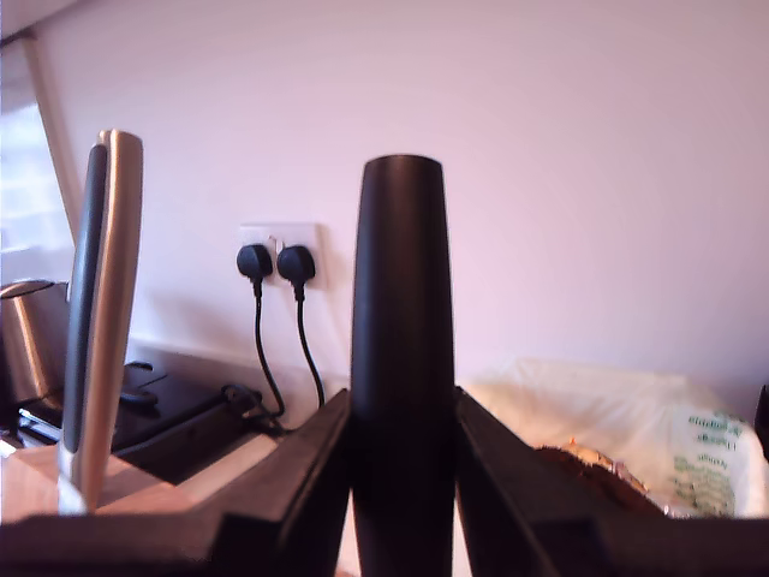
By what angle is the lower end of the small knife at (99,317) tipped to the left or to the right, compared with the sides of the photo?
7° to the left
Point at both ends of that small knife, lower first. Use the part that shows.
(75,514) and (122,131)
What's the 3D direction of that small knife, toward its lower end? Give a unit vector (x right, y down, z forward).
x=-0.14, y=0.99, z=0.03
